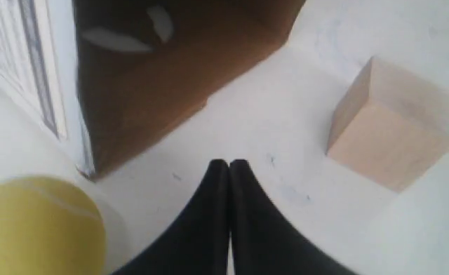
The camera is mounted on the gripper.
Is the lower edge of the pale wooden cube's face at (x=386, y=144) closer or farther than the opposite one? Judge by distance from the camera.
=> farther
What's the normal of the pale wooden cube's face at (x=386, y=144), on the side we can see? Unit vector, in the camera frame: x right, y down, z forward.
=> x=-0.38, y=0.64, z=-0.67
